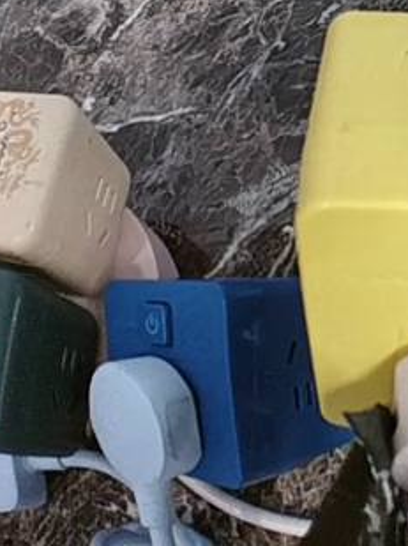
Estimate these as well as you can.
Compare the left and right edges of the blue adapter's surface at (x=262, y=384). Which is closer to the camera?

Left.

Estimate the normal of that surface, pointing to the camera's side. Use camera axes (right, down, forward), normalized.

[0.67, -0.02, -0.74]

